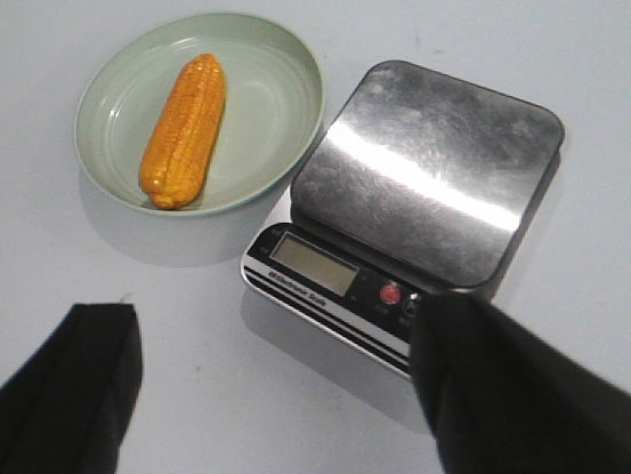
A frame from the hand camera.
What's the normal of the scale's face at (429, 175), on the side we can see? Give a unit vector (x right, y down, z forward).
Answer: (-0.08, -0.43, -0.90)
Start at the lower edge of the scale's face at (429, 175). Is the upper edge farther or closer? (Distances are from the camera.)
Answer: farther
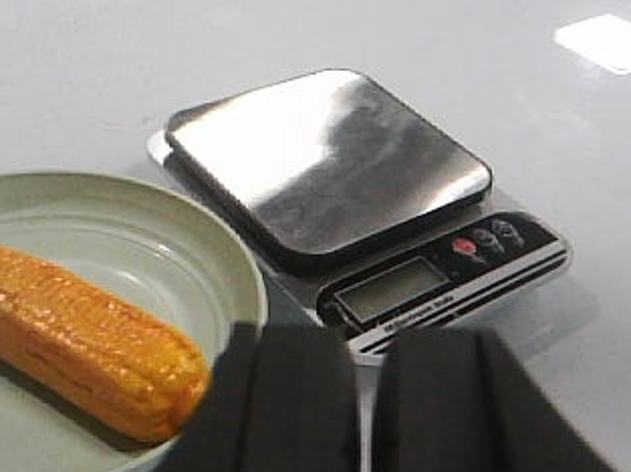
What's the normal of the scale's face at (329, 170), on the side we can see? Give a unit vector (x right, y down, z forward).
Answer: (0.08, -0.77, -0.63)
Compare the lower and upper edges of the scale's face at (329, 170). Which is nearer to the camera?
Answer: lower
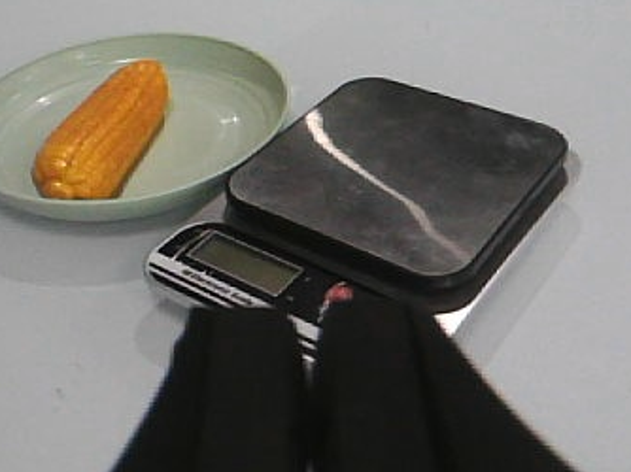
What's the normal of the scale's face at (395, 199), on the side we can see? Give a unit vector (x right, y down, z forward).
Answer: (-0.04, -0.78, -0.63)
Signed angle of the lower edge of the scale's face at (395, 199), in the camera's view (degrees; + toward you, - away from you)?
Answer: 53
